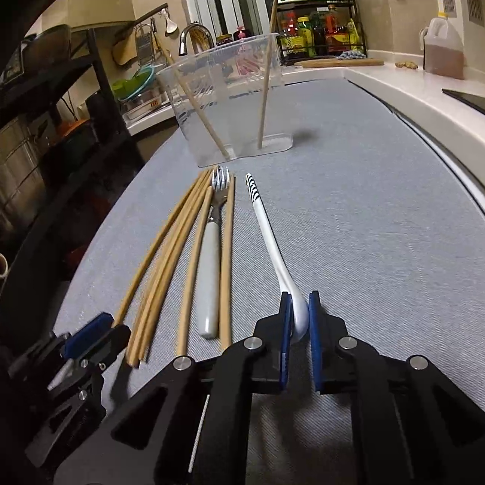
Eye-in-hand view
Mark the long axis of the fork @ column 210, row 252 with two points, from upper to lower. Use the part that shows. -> column 224, row 167 and column 205, row 338
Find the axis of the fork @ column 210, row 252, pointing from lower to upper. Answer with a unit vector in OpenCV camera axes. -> (-0.01, -0.70, 0.71)
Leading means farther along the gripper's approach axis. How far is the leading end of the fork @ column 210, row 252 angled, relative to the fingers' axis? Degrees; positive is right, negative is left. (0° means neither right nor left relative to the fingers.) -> -12
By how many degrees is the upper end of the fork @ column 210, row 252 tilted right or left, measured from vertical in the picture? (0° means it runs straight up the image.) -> 6 degrees right.
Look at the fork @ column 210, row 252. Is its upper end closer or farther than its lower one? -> Farther.
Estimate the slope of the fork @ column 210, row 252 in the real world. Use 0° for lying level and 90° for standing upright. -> 2 degrees.
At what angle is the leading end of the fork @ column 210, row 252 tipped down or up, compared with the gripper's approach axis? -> 31 degrees up.
